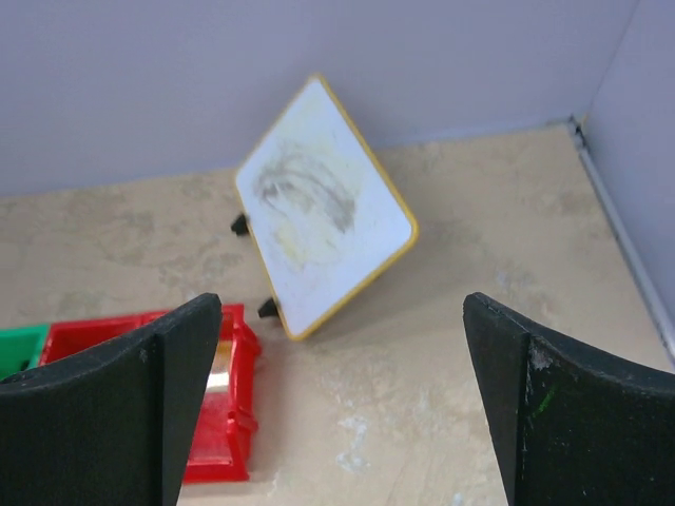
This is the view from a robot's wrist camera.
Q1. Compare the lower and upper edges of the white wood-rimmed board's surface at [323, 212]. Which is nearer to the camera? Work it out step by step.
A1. Normal (right, down, forward): (-0.65, -0.16, -0.74)
Result: lower

